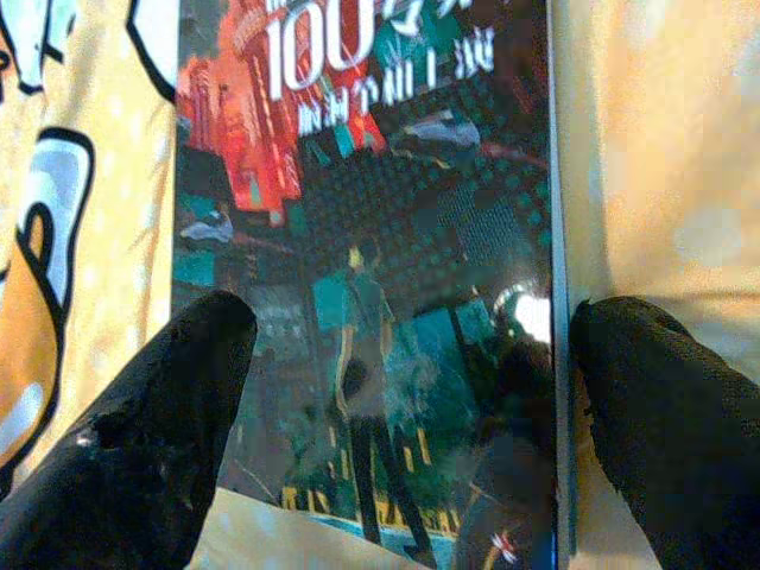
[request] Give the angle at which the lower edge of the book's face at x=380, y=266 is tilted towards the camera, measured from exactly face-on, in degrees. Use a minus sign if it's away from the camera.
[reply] 3
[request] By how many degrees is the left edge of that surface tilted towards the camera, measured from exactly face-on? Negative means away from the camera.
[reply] -39
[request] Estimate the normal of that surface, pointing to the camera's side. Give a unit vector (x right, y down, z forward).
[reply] (-0.62, 0.00, -0.78)
